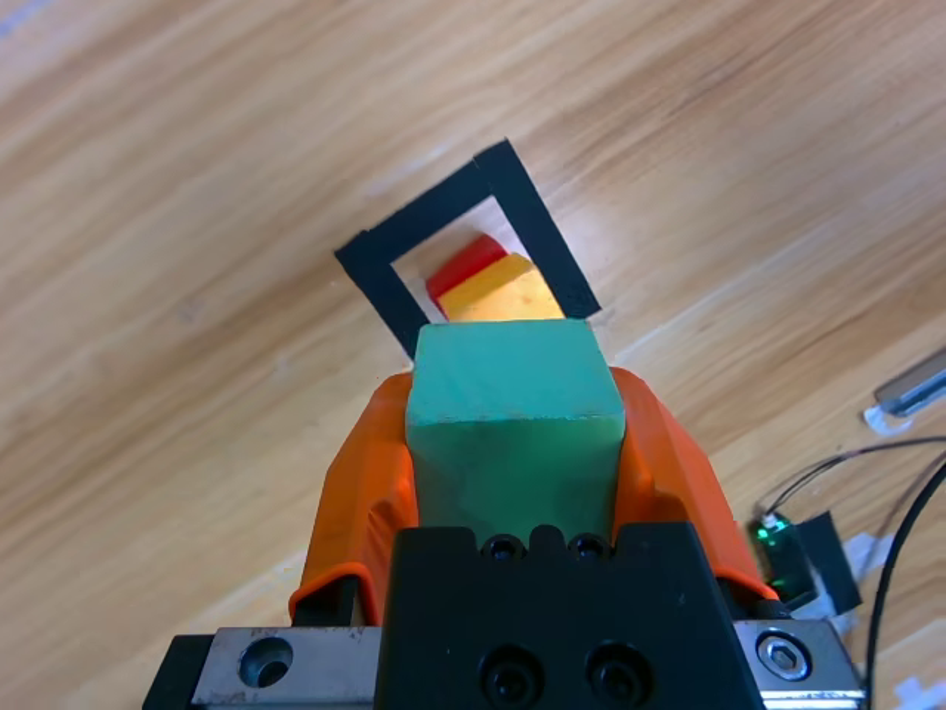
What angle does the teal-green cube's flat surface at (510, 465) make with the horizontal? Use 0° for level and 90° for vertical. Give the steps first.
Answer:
Normal (right, down, forward): x=0.01, y=0.44, z=-0.90
Up: x=0.12, y=0.29, z=-0.95
Result: 11 degrees.
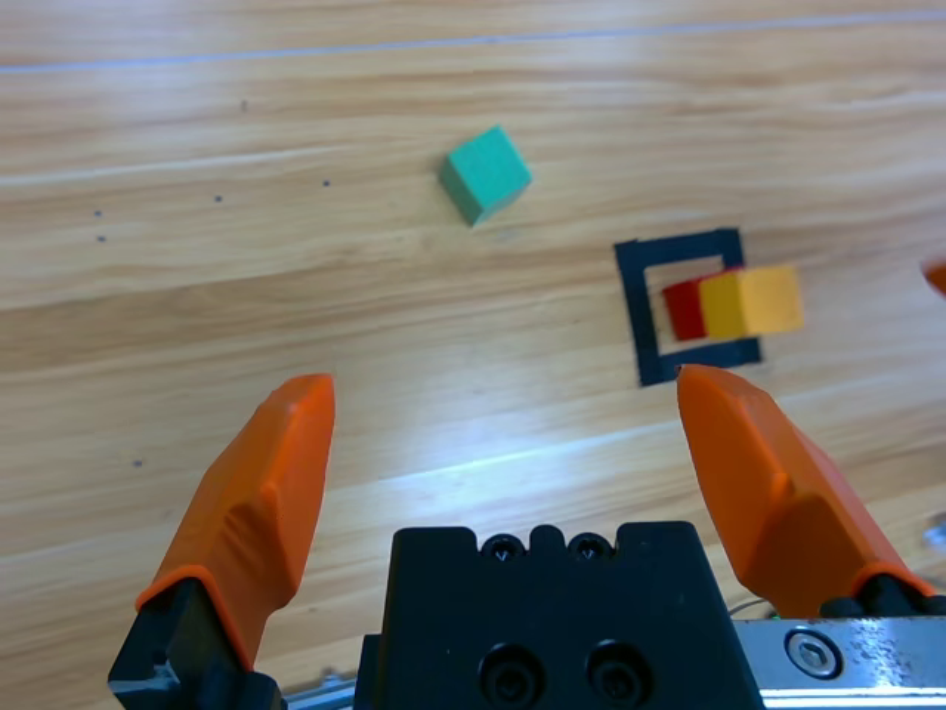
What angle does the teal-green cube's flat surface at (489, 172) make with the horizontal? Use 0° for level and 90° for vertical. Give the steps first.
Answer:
Normal (right, down, forward): x=0.19, y=-0.08, z=-0.98
Up: x=0.19, y=-0.07, z=-0.98
Result: 1 degree.
